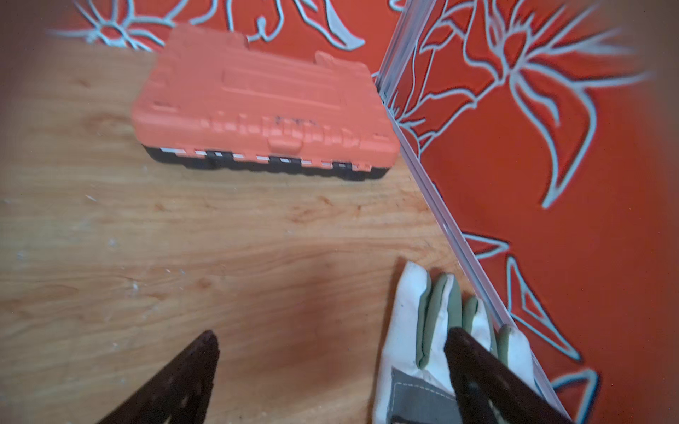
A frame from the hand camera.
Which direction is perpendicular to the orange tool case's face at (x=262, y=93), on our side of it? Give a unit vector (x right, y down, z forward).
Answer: x=0.27, y=-0.58, z=-0.77
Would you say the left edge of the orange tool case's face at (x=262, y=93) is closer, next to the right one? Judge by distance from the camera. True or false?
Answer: True.
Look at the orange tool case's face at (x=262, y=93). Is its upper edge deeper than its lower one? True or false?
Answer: True.
